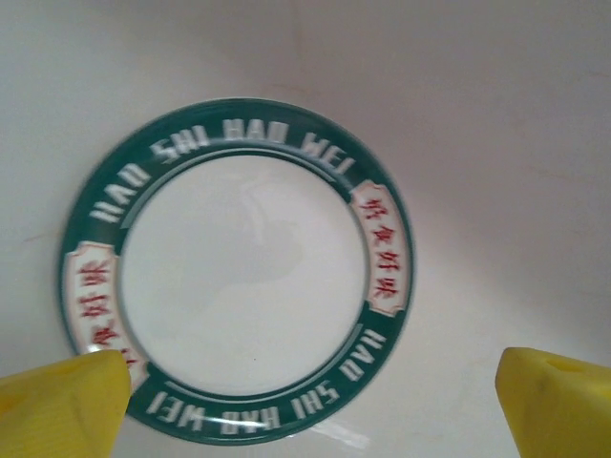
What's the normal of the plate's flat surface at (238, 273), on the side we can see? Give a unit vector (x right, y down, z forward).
(0.24, 0.12, -0.96)
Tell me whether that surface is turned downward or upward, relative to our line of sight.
down
